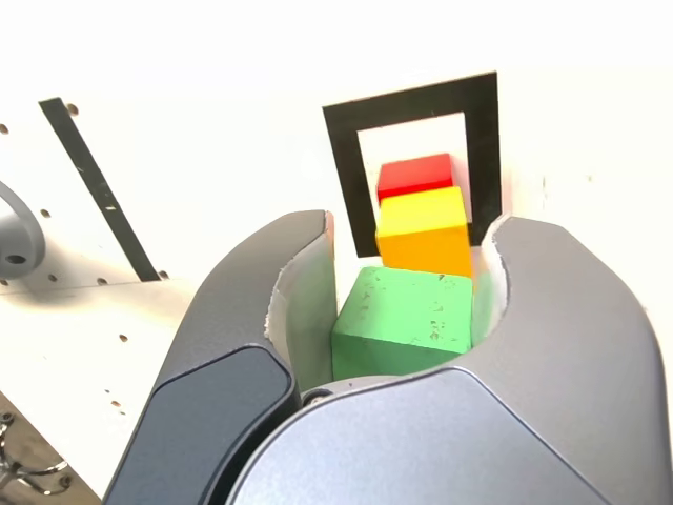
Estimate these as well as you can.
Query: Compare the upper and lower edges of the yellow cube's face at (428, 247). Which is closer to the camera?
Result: the upper edge
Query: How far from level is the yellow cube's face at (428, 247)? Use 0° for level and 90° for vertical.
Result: 5 degrees
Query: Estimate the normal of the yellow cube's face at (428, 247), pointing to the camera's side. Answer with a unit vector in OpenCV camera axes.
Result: x=-0.13, y=0.60, z=-0.79
